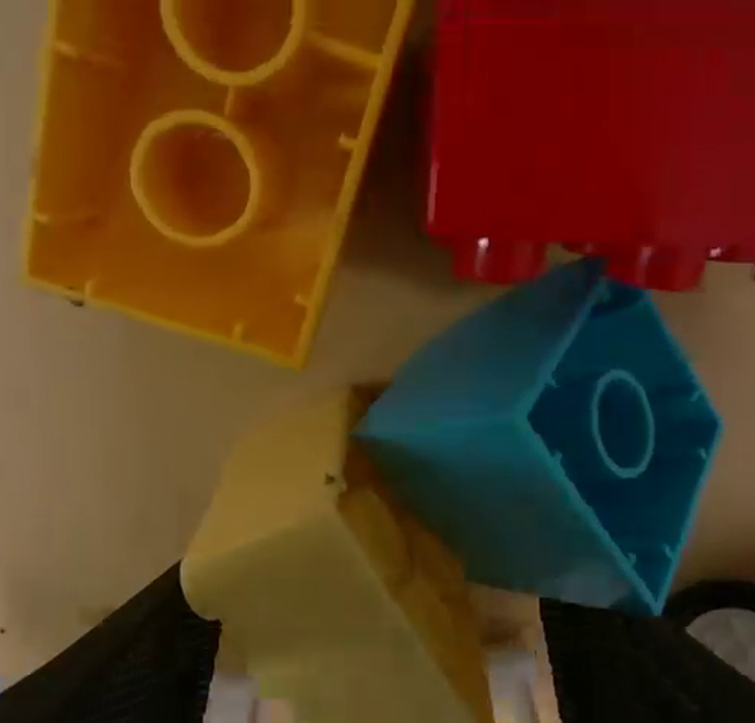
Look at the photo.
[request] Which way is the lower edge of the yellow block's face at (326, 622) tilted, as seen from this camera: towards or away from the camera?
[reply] away
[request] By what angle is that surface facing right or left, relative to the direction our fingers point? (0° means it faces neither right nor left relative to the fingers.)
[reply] left by 7°
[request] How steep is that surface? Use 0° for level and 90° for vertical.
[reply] 7°
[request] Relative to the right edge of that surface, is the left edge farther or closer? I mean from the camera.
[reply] farther
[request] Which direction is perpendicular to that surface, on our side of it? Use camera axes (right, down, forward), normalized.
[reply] (-0.13, 0.37, -0.92)
